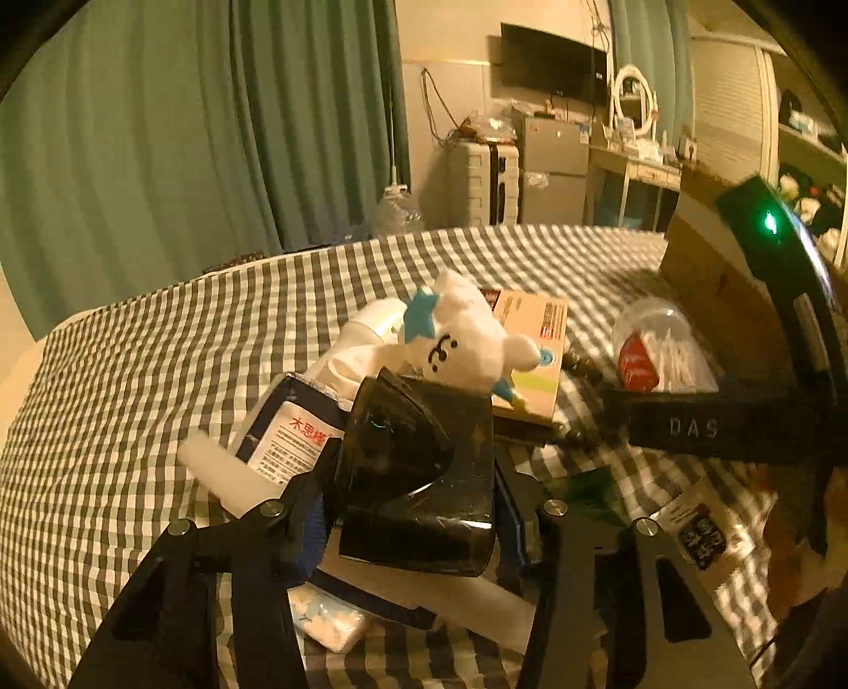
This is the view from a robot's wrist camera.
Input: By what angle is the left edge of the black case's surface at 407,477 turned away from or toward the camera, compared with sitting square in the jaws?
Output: toward the camera by 1°
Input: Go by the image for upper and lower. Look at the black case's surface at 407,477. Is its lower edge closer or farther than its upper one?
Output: closer
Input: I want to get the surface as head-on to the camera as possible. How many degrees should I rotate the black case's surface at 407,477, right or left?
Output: turn it left by 2°
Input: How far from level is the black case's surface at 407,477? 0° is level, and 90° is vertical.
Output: 8°
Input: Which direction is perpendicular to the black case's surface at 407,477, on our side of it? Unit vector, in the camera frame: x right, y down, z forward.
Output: x=0.07, y=-0.66, z=-0.75
